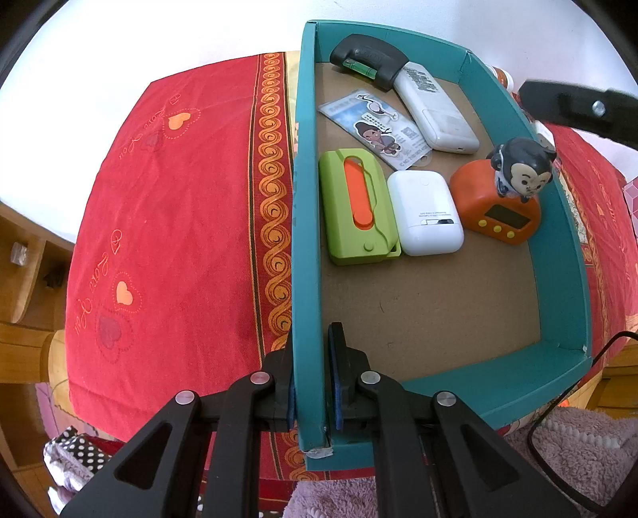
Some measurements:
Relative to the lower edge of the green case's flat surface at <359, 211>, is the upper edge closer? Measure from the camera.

No.

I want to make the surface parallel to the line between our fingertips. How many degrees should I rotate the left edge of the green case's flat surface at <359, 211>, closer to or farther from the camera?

Turn it closer to the camera by 2°.

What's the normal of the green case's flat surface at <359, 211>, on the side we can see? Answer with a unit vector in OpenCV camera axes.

(-0.02, -0.26, -0.97)

